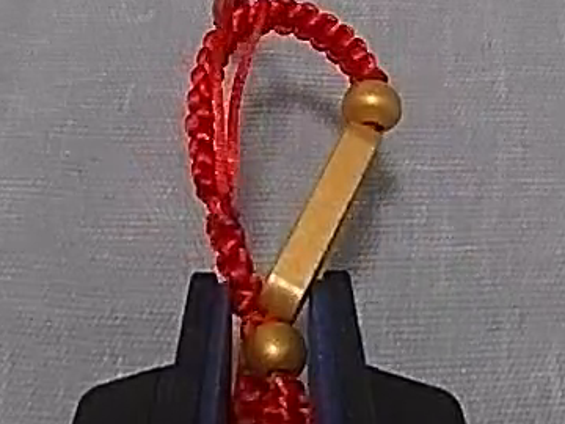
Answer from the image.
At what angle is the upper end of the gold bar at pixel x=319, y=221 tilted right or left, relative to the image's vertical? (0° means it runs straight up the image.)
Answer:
26° right
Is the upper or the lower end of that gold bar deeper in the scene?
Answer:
The upper end
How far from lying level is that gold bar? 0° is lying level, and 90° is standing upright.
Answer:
10°
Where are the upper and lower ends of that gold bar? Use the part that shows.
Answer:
x=366, y=124 and x=272, y=317
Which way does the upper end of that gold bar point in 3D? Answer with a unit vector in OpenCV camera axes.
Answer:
[0.38, -0.74, 0.56]
